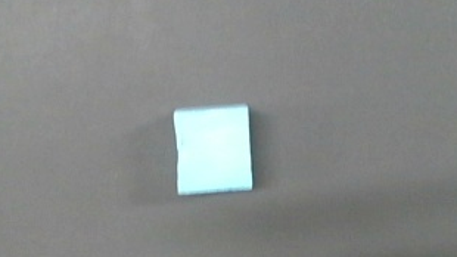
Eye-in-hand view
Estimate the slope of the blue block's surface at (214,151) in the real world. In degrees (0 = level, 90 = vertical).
3 degrees

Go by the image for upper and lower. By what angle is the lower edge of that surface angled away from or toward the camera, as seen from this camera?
4 degrees away from the camera

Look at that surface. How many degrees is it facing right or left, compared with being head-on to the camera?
1 degree left

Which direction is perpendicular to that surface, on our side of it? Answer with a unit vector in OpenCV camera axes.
(0.01, 0.03, -1.00)

